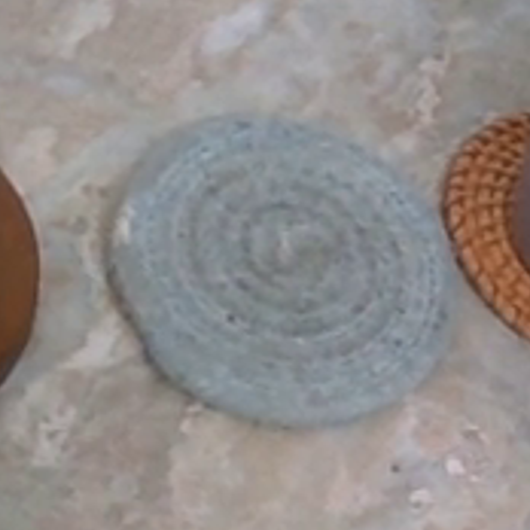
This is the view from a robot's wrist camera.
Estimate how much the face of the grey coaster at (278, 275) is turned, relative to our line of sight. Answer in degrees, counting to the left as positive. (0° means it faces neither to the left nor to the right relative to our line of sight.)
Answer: -14
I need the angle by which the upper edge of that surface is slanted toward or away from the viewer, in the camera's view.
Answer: Away by 35°.
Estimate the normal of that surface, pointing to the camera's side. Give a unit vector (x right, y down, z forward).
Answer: (0.20, -0.57, -0.80)
